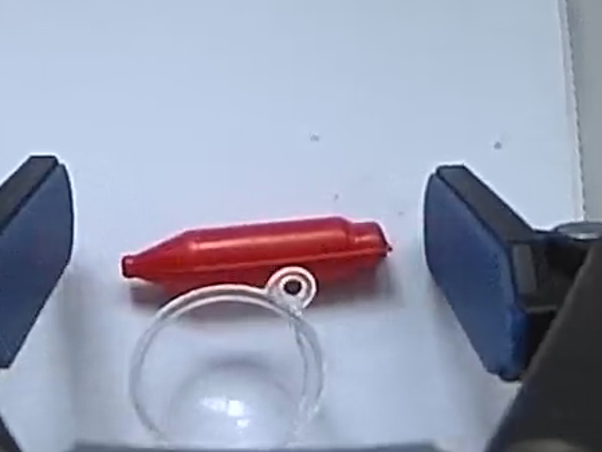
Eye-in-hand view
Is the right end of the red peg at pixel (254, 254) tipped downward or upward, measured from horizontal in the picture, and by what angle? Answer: 6 degrees up
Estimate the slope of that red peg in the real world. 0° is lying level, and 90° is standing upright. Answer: 1 degree
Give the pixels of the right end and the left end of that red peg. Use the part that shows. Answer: (387, 237) and (121, 267)
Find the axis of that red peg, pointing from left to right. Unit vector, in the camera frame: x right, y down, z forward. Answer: (0.99, -0.12, 0.01)
